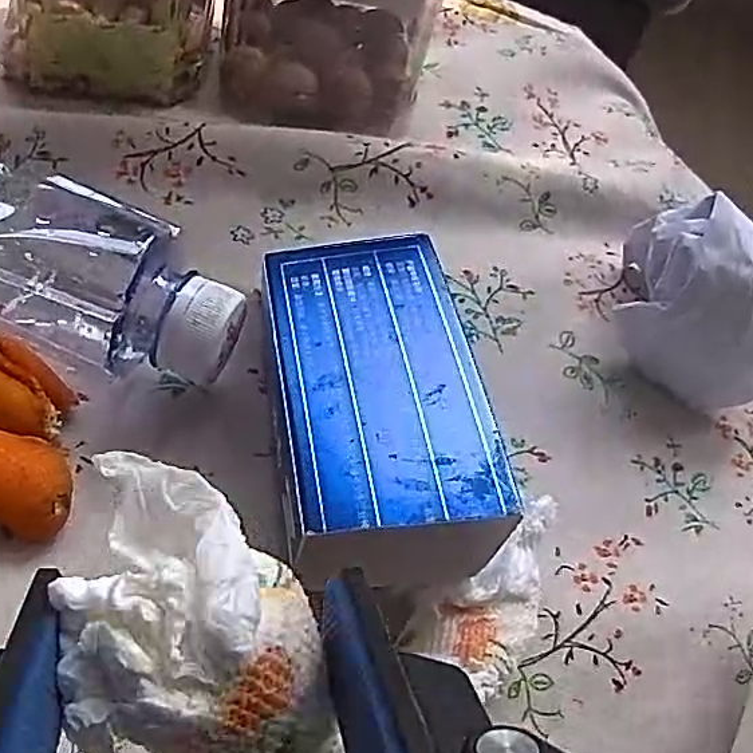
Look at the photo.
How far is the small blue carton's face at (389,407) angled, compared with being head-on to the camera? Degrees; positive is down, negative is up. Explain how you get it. Normal (right, down, forward): x=-0.04, y=-0.64, z=-0.77
Result: -38
